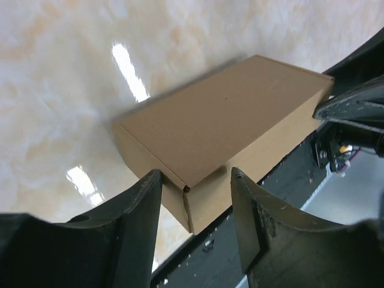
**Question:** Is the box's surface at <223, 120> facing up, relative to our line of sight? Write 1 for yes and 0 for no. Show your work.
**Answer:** Normal (right, down, forward): [-0.07, -0.73, -0.68]
Result: 1

